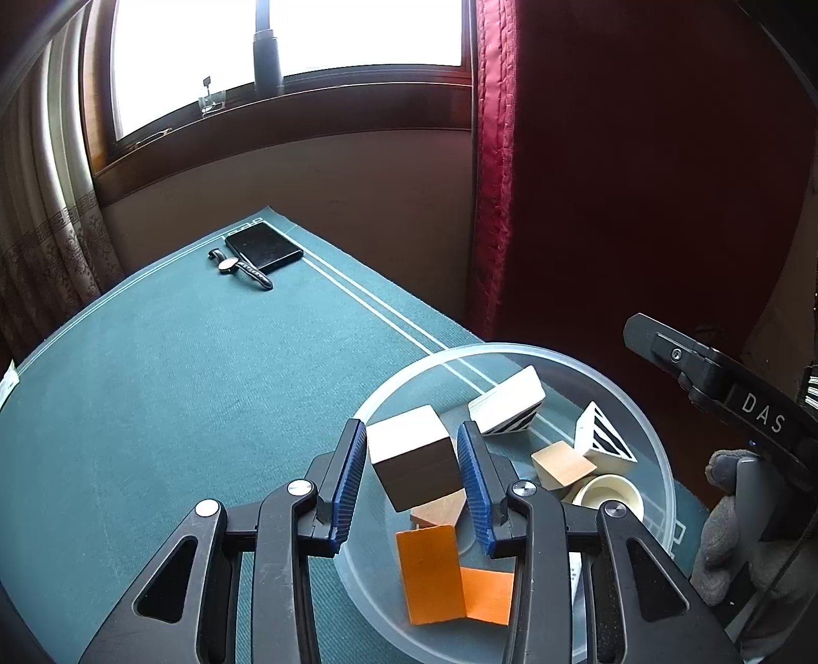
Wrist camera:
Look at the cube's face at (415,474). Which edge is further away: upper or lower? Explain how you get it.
Normal (right, down, forward): [0.22, 0.19, -0.96]
Result: lower
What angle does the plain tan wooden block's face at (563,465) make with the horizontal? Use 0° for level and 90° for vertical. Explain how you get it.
Normal (right, down, forward): [-0.17, -0.95, -0.28]
Up: [0.01, -0.73, -0.69]
Result: 29 degrees
